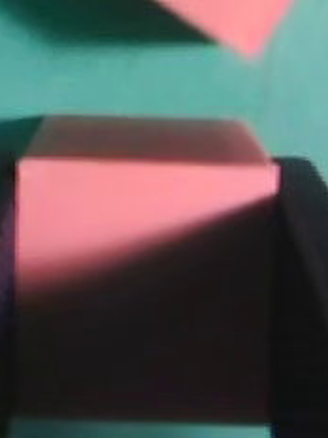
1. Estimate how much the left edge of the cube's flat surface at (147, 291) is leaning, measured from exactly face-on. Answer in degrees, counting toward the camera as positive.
0
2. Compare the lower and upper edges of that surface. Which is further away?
lower
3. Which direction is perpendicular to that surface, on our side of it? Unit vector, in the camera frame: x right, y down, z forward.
(0.02, 0.30, -0.95)
